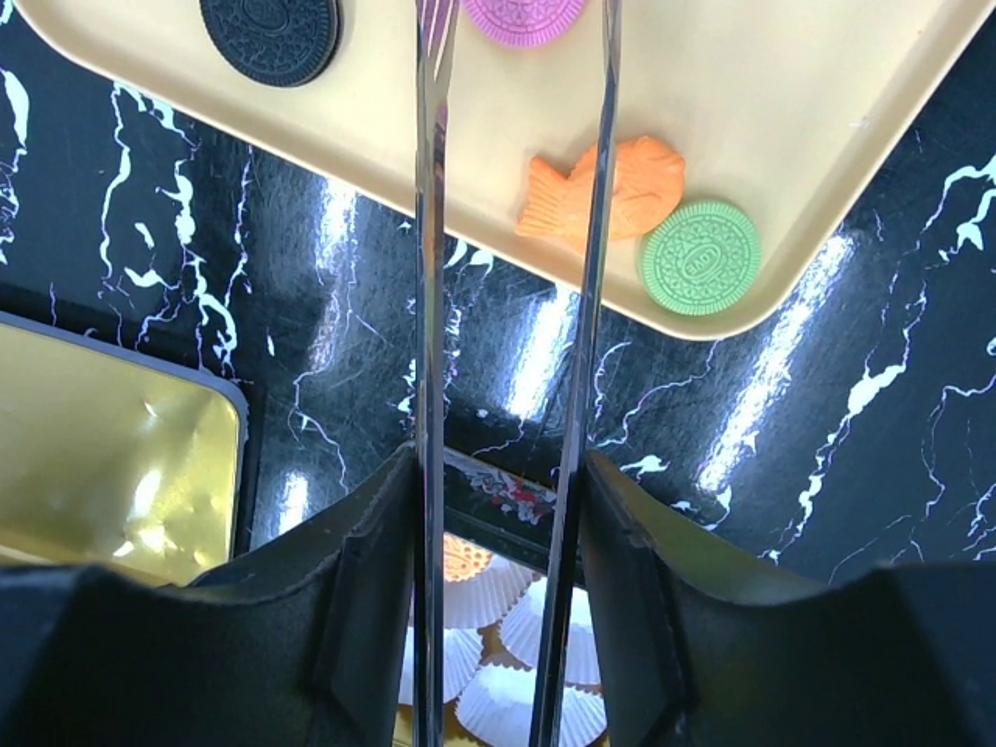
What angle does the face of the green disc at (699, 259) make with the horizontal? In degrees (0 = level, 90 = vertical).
2°
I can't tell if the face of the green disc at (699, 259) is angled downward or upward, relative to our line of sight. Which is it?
down
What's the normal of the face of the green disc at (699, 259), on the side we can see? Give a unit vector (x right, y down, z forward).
(-0.14, 0.44, -0.89)
